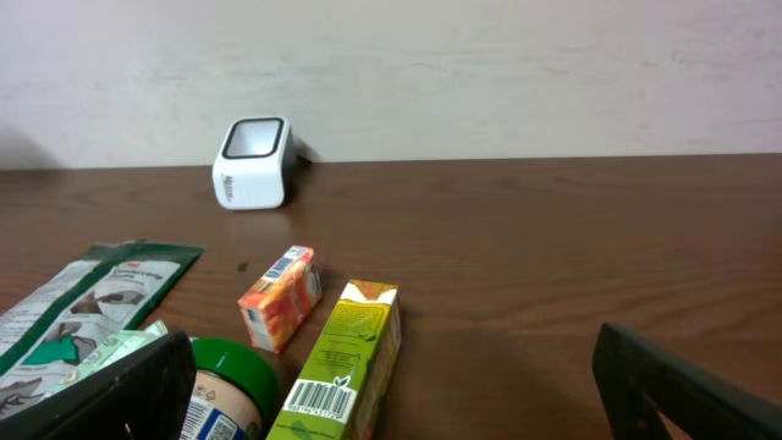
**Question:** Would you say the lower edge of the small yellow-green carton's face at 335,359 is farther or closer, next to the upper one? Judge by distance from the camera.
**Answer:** Closer

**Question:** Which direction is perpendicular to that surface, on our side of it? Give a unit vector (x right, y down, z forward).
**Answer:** [-0.05, -0.85, -0.52]

